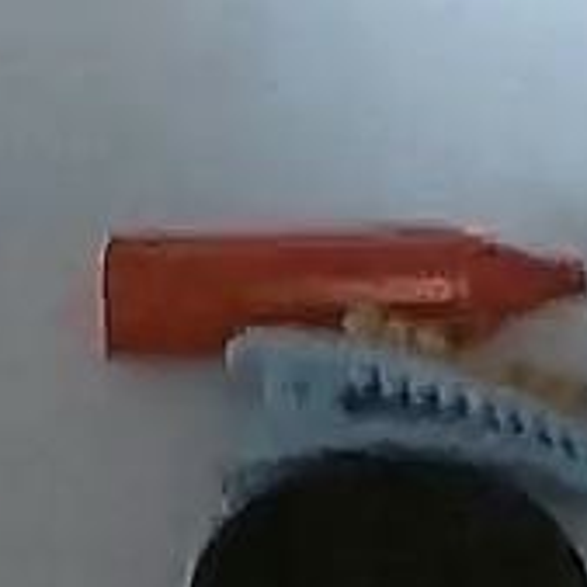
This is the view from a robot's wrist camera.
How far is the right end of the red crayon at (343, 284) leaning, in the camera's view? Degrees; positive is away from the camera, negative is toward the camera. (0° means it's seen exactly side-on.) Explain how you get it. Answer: Ends: right (585, 280); left (100, 284)
Axis, left to right (right, down, forward): [1.00, -0.01, 0.05]
Result: 4
